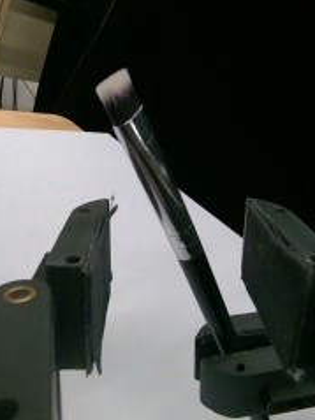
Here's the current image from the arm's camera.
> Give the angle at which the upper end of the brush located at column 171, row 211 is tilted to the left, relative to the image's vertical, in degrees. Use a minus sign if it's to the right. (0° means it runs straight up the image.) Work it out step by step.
Ends: upper column 111, row 73; lower column 232, row 352
Result: 24
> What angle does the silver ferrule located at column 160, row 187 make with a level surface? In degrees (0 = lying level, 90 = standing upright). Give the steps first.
Ends: upper column 128, row 115; lower column 191, row 258
Axis, lower to upper (right, down, forward): x=-0.36, y=-0.78, z=-0.51
Up: x=0.43, y=-0.80, z=-0.42
Result: 43 deg
